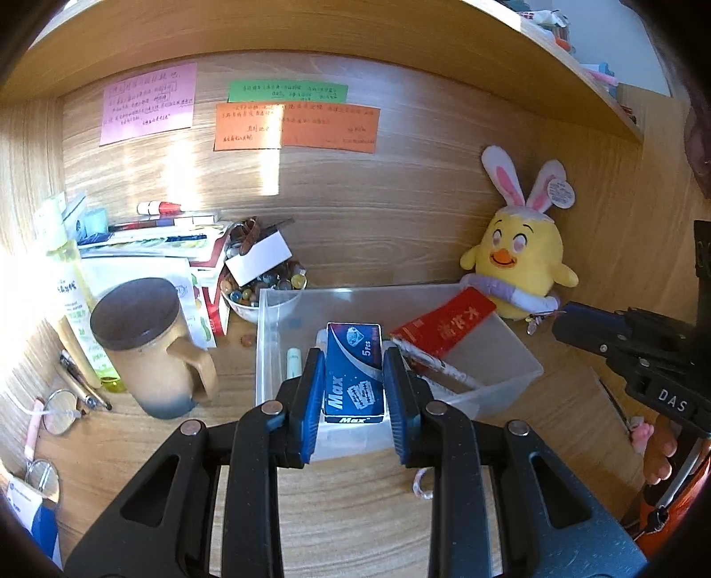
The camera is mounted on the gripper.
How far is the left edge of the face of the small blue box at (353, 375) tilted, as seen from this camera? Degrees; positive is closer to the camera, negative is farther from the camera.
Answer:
5
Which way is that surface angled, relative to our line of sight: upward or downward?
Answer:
Up
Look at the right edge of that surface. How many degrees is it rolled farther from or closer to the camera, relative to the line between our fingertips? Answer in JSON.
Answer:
{"direction": "farther", "degrees": 4}
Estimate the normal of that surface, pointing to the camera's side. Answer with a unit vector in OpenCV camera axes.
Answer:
x=0.09, y=-0.63, z=-0.78
